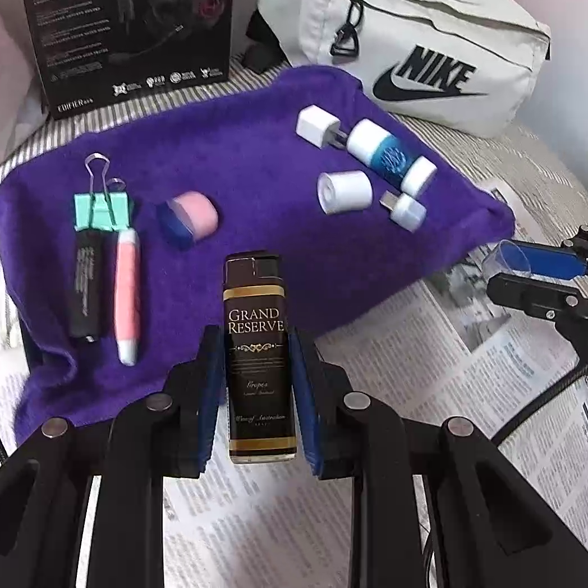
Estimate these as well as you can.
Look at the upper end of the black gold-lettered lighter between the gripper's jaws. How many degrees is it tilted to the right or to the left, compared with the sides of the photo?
Left by 3°.
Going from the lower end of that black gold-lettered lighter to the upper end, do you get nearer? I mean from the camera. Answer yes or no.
No.
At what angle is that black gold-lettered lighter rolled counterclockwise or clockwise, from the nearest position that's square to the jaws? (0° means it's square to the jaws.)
CCW by 4°.
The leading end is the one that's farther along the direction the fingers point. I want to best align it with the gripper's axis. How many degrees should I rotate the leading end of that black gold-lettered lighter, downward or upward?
Turn it down by 46°.
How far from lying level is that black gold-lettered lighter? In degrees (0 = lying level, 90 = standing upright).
5°.
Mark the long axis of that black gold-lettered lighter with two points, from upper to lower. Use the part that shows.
(252, 251) and (263, 462)
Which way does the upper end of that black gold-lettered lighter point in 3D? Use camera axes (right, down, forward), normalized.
x=-0.09, y=-0.93, z=0.36
